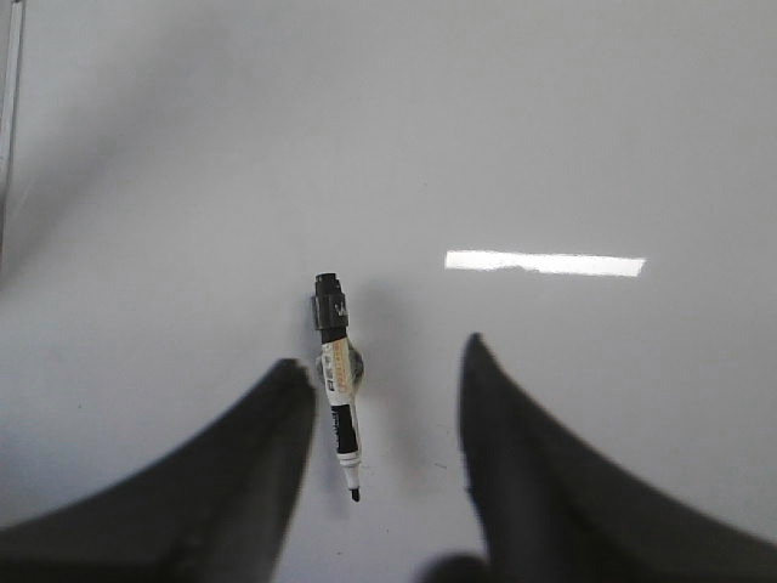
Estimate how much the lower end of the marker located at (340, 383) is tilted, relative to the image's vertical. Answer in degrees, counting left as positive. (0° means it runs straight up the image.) -8
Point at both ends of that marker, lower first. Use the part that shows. (356, 501) and (325, 273)
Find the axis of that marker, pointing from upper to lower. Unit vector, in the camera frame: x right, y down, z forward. [0.14, 0.99, -0.01]
